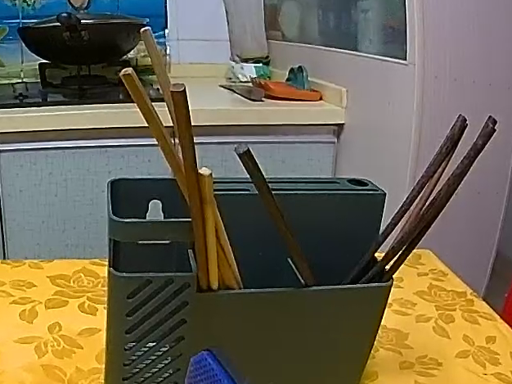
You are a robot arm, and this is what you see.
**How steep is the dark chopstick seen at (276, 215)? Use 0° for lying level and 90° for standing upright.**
52 degrees

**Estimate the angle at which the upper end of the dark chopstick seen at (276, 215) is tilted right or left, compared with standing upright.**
left by 27 degrees

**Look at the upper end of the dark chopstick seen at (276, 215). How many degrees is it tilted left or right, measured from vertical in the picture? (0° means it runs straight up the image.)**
left by 26 degrees

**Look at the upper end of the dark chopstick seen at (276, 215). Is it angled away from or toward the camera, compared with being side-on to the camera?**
toward

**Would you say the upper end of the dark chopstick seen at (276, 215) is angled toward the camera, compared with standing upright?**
yes

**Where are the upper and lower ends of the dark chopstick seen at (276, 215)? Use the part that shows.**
(239, 144) and (310, 287)

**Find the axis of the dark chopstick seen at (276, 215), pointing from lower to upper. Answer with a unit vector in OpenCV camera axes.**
[-0.37, -0.65, -0.67]

